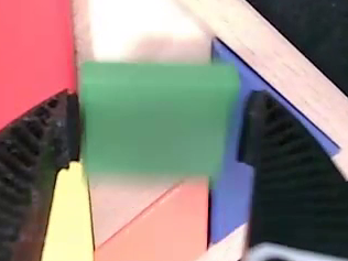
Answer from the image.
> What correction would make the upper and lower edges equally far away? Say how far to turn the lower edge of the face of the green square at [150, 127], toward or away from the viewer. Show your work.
Normal (right, down, forward): [0.07, 0.61, -0.79]
Result: Turn it toward the viewer by 37°
